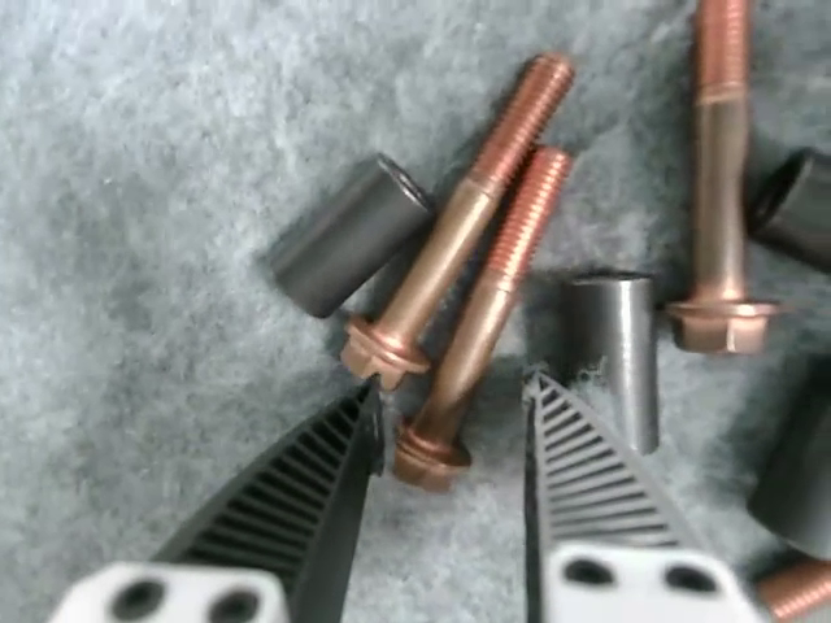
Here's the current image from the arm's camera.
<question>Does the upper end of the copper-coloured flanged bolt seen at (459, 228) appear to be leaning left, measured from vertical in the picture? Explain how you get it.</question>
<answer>Ends: upper (561, 57); lower (367, 382)
Result: no</answer>
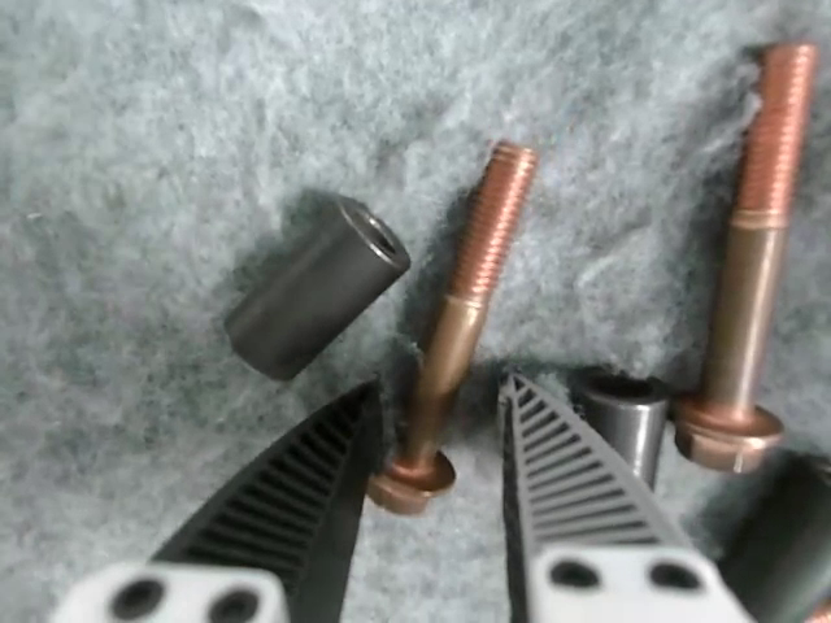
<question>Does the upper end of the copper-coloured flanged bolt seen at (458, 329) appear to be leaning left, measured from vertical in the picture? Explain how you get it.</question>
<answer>Ends: upper (514, 144); lower (402, 514)
Result: no</answer>
